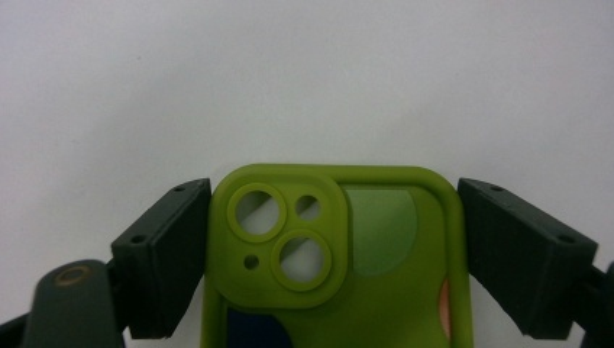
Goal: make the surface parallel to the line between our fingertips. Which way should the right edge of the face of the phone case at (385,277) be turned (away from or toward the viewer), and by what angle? turn it 1° toward the viewer
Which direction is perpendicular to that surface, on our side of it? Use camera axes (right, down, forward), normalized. x=0.02, y=-0.06, z=-1.00
